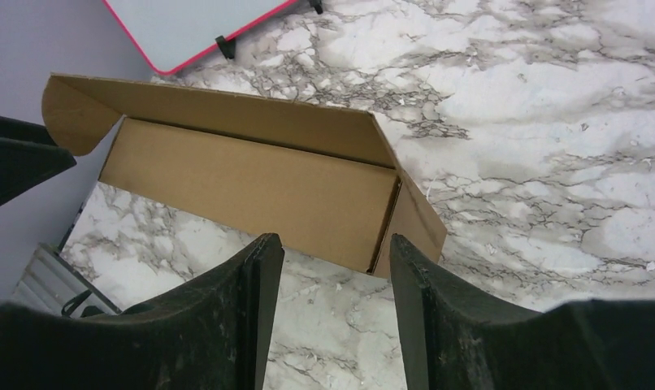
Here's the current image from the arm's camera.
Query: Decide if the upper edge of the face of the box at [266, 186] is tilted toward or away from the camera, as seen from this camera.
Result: away
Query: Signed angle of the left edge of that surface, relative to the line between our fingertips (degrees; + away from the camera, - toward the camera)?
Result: 21
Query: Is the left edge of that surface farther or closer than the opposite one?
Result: farther
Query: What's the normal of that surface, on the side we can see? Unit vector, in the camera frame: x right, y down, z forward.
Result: (-0.42, -0.26, -0.87)
